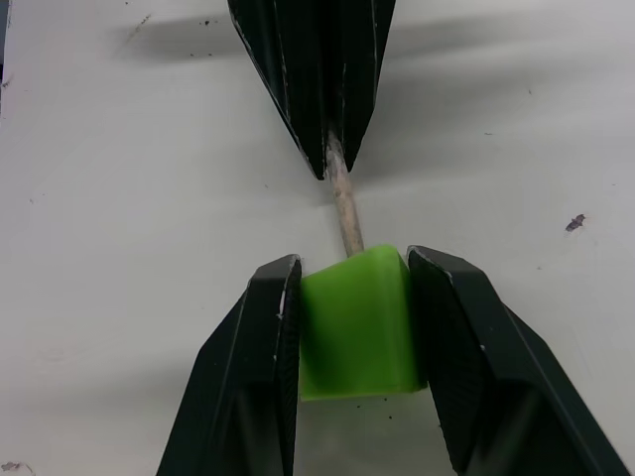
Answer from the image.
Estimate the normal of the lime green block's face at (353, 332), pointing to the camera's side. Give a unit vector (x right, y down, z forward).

(-0.63, -0.14, -0.77)

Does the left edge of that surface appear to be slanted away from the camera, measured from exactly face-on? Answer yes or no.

Yes.

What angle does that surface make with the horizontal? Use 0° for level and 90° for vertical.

40 deg.

